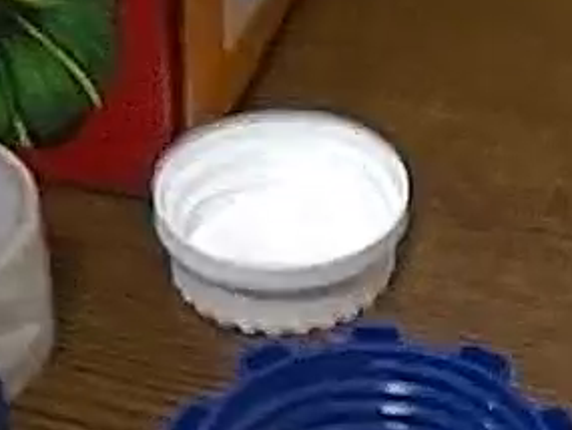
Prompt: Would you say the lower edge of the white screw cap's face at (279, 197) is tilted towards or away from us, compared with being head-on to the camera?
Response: towards

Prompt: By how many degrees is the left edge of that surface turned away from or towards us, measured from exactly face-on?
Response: away by 5 deg

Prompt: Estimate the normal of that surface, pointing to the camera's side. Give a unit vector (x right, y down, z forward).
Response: x=-0.06, y=-0.77, z=-0.64

